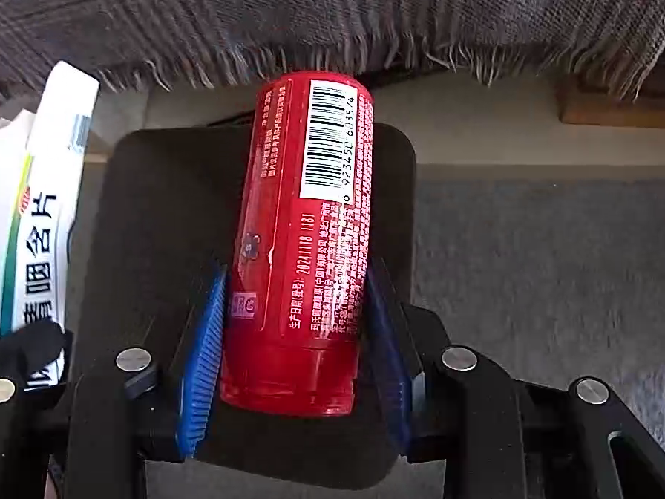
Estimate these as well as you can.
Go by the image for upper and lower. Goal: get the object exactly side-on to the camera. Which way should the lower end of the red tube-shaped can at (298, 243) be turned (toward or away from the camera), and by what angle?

turn it 11° away from the camera

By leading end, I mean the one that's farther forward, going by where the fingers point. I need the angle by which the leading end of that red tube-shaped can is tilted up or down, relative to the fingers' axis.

56° up

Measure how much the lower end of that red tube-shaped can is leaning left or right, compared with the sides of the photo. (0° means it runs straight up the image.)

4° left

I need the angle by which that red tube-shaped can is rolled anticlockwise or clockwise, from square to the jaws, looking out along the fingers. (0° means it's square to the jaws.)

5° clockwise

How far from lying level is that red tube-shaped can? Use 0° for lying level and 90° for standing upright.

0°

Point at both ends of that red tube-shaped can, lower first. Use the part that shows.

(285, 415) and (309, 71)

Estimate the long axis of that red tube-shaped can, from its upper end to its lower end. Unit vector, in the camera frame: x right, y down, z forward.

x=-0.05, y=0.99, z=-0.15

